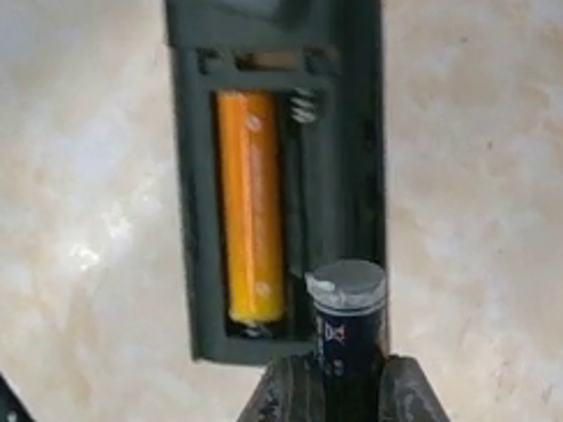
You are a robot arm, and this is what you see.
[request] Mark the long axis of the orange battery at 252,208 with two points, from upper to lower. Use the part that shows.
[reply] 248,90 and 256,326
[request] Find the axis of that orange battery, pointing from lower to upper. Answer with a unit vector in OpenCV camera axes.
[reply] (-0.02, -0.98, -0.19)
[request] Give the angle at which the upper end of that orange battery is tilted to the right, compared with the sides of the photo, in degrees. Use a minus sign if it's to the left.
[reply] -2
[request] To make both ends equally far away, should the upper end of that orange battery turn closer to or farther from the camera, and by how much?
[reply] turn it farther from the camera by 11 degrees
